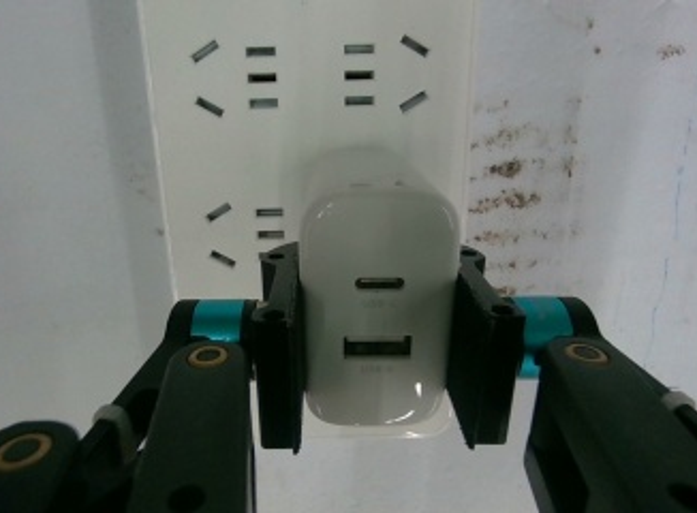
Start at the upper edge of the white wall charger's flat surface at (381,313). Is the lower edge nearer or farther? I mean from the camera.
farther
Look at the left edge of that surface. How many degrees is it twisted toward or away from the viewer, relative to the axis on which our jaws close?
away from the viewer by 2°
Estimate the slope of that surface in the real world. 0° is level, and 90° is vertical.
2°
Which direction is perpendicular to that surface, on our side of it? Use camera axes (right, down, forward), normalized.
[0.04, 0.28, -0.96]
